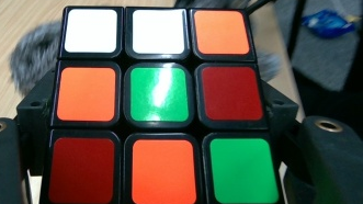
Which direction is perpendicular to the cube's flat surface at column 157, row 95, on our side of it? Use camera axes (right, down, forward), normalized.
[0.15, -0.28, -0.95]
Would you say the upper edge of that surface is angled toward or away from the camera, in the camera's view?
Away
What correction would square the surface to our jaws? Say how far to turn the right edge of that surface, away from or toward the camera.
Turn it away from the camera by 3°
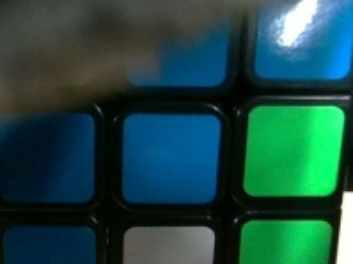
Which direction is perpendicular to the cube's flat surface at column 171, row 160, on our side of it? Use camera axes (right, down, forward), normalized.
[0.12, 0.35, -0.93]
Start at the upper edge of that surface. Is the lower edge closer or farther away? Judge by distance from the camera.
Farther away
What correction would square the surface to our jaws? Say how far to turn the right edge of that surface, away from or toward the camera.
Turn it away from the camera by 1°
